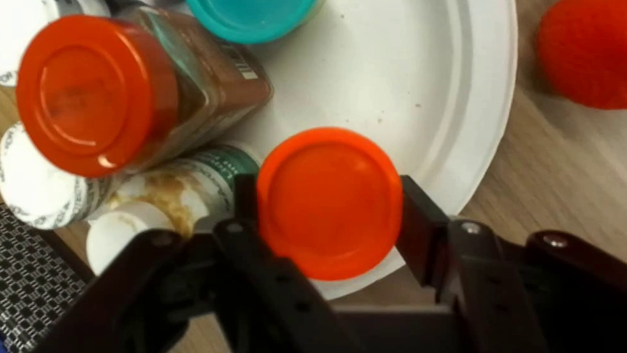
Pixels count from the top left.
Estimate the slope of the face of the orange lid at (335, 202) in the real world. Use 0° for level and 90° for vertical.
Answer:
10°
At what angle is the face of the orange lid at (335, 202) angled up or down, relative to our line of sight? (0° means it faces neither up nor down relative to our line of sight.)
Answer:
10° down
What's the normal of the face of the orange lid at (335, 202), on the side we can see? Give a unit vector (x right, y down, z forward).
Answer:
[-0.03, 0.12, -0.99]
